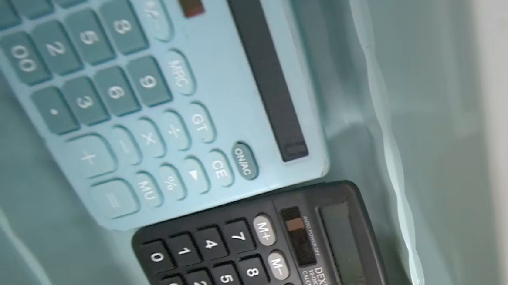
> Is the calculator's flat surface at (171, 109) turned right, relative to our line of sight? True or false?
False.
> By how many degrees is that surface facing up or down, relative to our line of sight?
Down by 2°.
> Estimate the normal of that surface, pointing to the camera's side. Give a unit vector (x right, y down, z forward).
x=-0.42, y=0.07, z=-0.90
